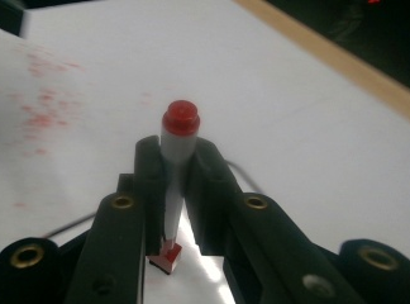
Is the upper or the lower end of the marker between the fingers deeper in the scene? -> The lower end.
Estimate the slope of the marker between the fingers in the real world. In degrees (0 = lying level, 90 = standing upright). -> 72 deg.
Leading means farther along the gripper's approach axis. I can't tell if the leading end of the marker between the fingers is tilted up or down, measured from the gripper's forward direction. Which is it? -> Down.
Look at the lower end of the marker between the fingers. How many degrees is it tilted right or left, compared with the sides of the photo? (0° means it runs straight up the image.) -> 5 deg left.
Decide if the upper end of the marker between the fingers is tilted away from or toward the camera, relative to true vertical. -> Away from the camera.
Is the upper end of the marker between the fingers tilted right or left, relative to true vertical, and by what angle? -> 12 deg left.
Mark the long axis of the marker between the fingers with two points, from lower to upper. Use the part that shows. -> 167,272 and 182,100
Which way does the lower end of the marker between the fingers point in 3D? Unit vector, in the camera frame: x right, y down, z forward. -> [-0.12, 0.82, 0.56]
